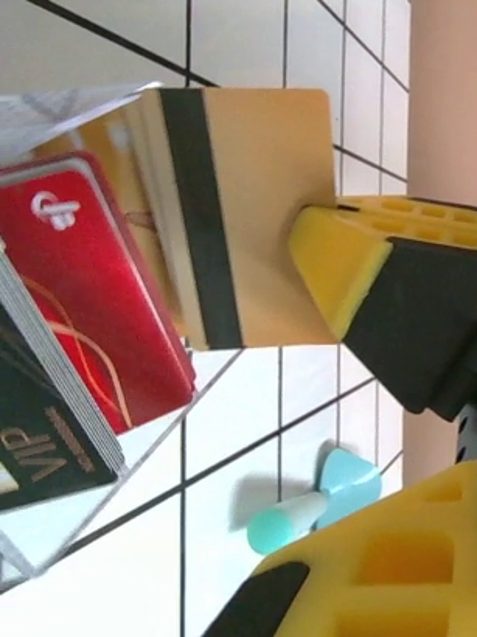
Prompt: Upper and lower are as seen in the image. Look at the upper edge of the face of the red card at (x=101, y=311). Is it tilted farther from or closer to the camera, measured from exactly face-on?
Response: closer

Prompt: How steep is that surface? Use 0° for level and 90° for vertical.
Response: 40°

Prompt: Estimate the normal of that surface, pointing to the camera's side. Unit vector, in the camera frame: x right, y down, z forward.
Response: [0.40, 0.44, -0.81]

